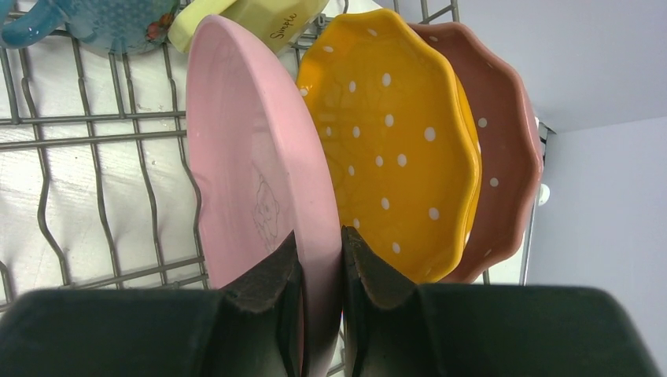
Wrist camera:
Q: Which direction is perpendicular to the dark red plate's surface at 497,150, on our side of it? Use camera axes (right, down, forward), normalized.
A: [-0.84, 0.14, -0.52]
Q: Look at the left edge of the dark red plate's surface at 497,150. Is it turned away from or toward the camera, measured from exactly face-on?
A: away from the camera
